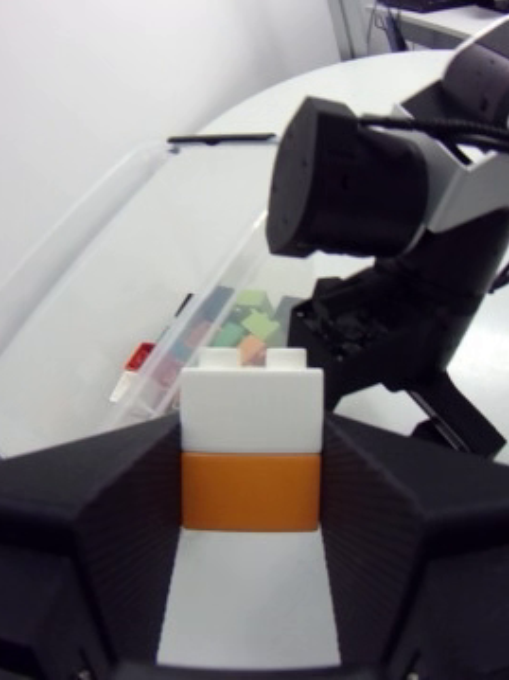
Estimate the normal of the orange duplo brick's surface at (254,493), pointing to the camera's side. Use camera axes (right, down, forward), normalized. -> (0.00, -0.03, -1.00)
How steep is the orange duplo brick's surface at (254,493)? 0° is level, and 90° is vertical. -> 39°
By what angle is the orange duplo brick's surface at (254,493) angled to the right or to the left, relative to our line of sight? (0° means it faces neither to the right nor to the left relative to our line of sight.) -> 0°
